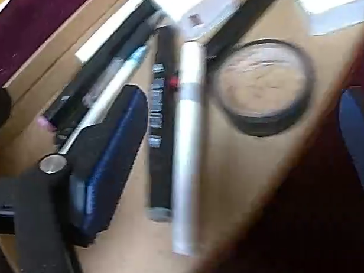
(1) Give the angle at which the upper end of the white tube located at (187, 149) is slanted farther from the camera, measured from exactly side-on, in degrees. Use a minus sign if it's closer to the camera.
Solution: 17
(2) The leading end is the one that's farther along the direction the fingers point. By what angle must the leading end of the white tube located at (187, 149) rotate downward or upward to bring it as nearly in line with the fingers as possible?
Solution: Turn it downward by 35°
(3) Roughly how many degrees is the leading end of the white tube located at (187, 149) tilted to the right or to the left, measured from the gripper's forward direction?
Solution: To the left by 2°
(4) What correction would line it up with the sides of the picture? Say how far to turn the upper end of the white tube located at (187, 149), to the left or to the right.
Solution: Turn it to the left by 2°
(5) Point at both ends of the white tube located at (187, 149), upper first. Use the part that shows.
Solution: (192, 41) and (185, 255)
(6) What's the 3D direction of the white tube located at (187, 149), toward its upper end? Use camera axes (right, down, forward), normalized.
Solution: (0.06, -0.95, 0.30)
